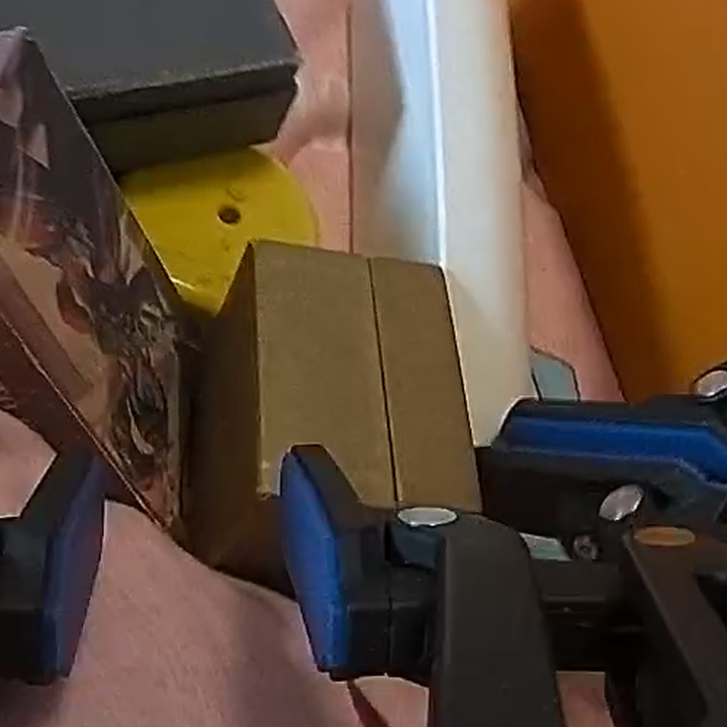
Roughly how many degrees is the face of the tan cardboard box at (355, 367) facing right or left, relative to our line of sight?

Right by 23 deg.

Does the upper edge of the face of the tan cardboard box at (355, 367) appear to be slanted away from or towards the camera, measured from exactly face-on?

Away from the camera.

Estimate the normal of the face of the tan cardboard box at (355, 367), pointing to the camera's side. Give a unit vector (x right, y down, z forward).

x=0.34, y=-0.51, z=-0.79

